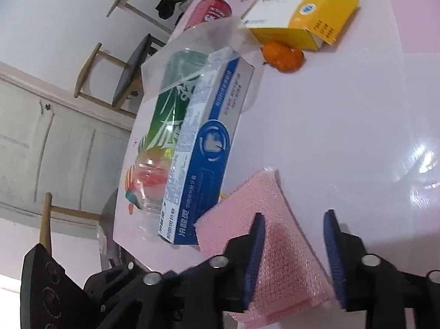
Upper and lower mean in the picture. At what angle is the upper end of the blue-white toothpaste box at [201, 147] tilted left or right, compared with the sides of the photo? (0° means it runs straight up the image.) 17° right.
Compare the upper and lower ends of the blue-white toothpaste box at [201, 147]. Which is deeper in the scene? The upper end.
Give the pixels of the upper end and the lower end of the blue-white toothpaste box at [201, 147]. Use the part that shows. [237, 53] and [178, 244]
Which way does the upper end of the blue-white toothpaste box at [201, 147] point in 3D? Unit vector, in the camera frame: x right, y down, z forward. [0.27, -0.95, 0.11]
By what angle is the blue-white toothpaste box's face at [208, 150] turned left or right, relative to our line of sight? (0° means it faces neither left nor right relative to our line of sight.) 39° right.
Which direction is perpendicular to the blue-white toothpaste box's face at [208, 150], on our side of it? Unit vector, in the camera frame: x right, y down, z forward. [0.66, 0.10, -0.74]
